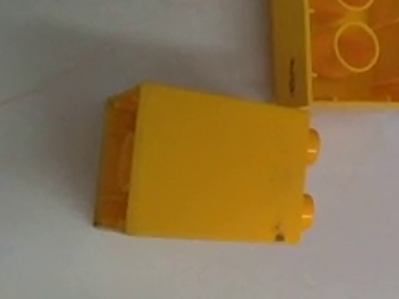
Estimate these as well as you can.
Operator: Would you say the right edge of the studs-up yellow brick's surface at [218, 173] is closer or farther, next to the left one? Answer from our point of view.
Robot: Farther.
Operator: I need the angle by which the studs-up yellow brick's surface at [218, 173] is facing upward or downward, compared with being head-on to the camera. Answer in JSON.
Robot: {"direction": "up", "degrees": 1}
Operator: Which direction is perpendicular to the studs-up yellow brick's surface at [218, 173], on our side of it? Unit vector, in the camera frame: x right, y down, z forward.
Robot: x=0.30, y=-0.05, z=-0.95
